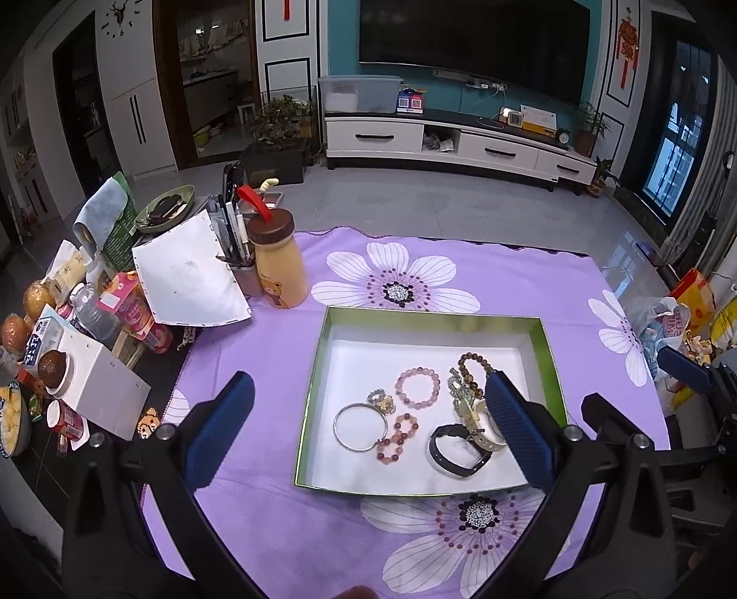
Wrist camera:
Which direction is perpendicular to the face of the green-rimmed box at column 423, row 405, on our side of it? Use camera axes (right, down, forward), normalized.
[0.02, -0.65, -0.76]
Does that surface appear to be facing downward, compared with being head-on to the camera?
no
